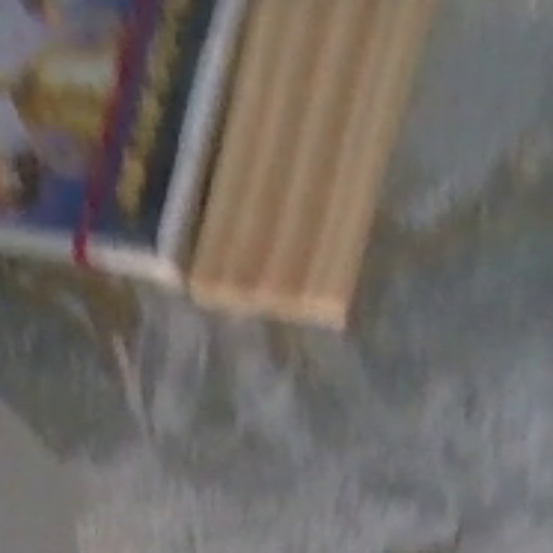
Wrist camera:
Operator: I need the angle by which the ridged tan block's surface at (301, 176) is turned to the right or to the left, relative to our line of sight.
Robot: 3° left
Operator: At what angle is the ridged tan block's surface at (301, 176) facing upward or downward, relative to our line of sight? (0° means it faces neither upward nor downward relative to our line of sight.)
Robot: 12° up
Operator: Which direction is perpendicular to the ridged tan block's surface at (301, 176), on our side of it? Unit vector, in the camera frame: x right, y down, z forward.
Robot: [-0.07, -0.15, -0.99]
